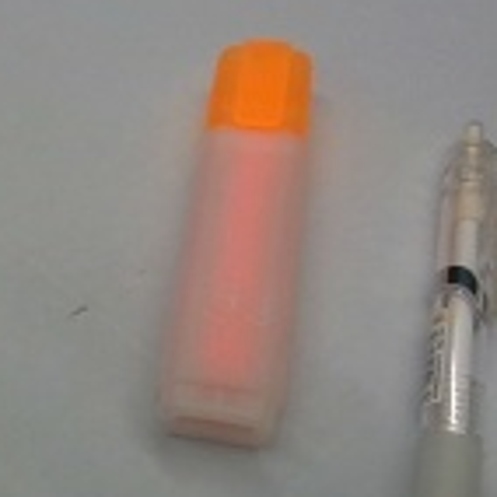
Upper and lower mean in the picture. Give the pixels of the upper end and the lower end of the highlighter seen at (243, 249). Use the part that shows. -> (268, 39) and (219, 443)
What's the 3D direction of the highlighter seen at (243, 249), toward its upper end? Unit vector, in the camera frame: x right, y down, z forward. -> [0.08, -0.78, 0.62]
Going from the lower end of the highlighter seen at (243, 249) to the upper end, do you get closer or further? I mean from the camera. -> further
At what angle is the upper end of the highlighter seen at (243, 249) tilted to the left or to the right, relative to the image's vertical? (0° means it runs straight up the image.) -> 7 deg right
